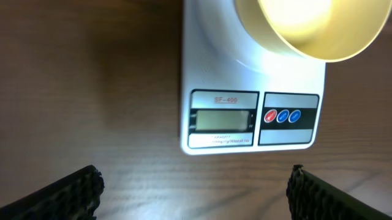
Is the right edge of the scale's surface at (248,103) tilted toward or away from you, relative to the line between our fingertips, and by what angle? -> Away from me by 15 degrees
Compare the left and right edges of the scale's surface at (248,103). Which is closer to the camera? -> The left edge
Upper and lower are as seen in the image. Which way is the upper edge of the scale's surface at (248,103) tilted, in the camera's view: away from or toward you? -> Toward me
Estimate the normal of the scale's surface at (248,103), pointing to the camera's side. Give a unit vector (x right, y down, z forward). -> x=0.25, y=0.20, z=-0.95
